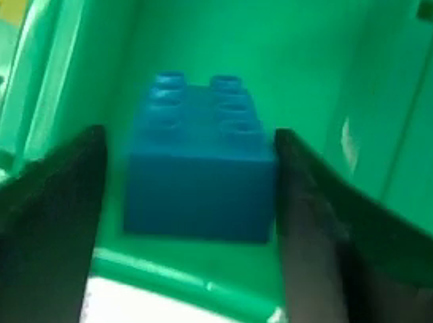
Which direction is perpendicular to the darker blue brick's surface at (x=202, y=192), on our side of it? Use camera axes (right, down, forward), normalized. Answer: [0.01, 0.44, -0.90]
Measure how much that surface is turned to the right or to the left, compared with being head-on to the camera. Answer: Left by 1°.
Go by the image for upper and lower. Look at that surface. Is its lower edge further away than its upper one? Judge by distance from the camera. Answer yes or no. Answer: Yes.
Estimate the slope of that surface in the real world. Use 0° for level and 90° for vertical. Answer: 12°.
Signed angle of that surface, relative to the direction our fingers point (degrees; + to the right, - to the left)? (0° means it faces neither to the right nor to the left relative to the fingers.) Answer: 0
